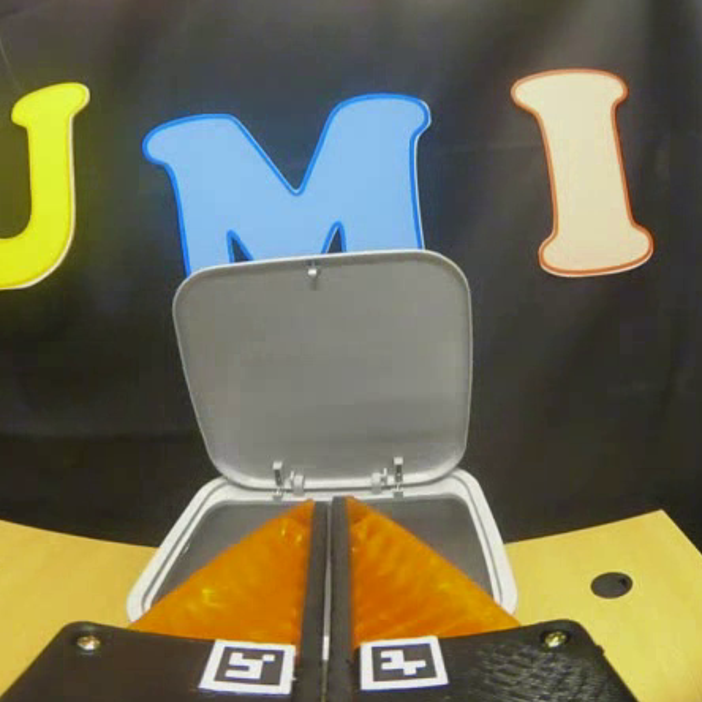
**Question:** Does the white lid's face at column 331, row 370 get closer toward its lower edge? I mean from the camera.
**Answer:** no

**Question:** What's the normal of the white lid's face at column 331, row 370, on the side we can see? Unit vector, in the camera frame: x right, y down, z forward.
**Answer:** (0.00, 0.37, -0.93)

